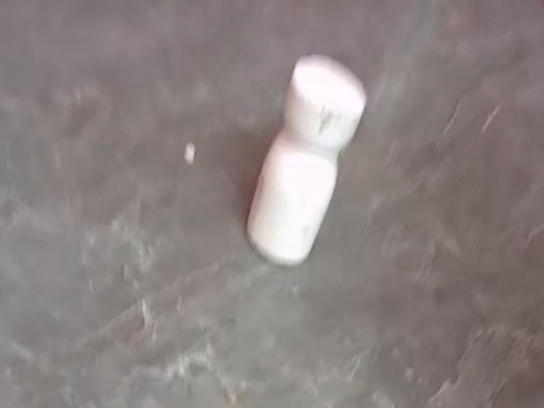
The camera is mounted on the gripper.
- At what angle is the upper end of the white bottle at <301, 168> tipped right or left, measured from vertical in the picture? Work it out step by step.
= Ends: upper <335, 61>; lower <272, 261>
Result: 17 degrees right
